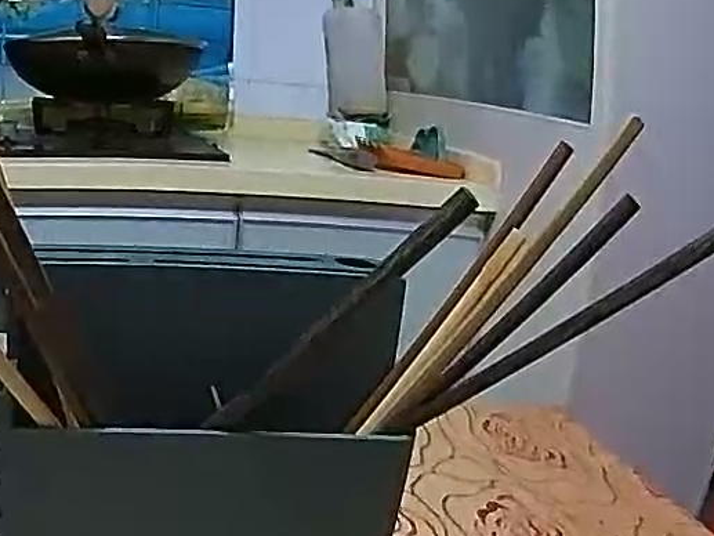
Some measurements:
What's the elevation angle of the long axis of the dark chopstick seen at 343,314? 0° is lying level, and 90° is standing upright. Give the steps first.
Ends: right 471,191; left 211,434
Axis, left to right (right, down, forward): [0.70, -0.66, -0.26]
Up: [0.12, -0.97, -0.21]
Result: 51°
